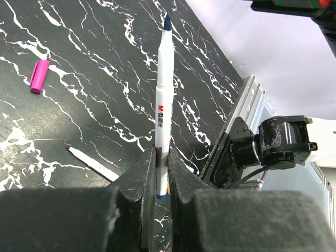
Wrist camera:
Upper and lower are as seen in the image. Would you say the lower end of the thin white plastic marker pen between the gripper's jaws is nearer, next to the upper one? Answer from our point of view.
No.
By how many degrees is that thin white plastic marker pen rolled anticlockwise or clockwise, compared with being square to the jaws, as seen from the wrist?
Clockwise by 2°.
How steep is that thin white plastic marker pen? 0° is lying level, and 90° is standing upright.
41°.
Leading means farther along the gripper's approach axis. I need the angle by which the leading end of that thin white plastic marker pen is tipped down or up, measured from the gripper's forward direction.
Up by 73°.
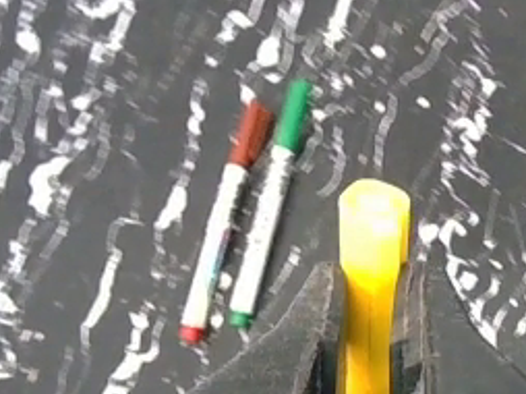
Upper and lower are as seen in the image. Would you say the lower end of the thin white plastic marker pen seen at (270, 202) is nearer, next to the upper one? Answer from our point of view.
Yes.
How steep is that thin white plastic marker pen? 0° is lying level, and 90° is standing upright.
1°.
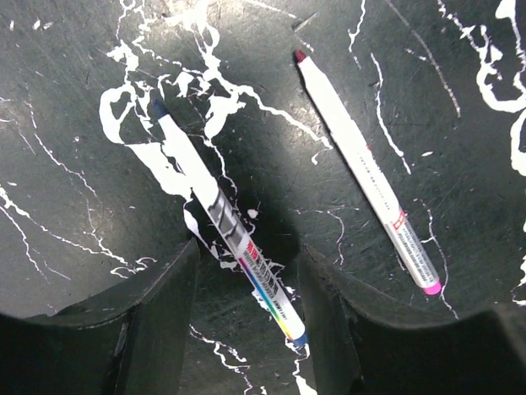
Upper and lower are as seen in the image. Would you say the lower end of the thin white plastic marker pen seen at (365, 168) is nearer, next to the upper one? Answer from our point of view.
No.
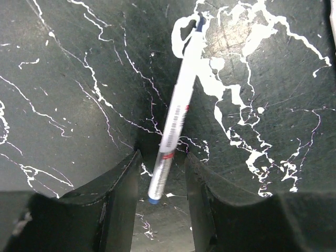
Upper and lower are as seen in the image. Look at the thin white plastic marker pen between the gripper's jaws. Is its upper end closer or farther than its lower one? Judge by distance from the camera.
Closer.
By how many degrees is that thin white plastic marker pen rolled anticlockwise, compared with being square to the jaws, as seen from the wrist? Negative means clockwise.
-13
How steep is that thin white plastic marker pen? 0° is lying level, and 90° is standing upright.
3°.
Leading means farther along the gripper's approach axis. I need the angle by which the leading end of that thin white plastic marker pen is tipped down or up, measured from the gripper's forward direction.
Up by 70°.
